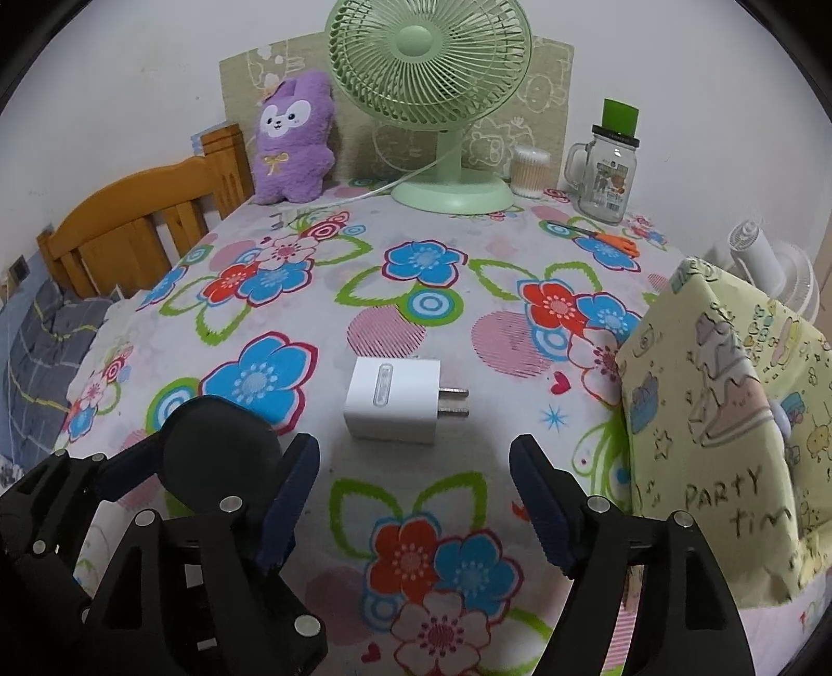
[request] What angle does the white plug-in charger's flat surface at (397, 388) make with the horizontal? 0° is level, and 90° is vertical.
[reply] 2°
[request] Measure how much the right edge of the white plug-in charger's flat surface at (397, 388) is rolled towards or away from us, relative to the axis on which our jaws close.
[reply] towards by 2°
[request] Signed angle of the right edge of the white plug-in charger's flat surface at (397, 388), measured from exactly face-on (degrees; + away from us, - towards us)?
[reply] -5
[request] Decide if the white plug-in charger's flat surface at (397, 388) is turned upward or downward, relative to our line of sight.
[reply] up
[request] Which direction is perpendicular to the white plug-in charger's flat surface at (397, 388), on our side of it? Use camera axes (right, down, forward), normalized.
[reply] (-0.03, -0.69, -0.72)
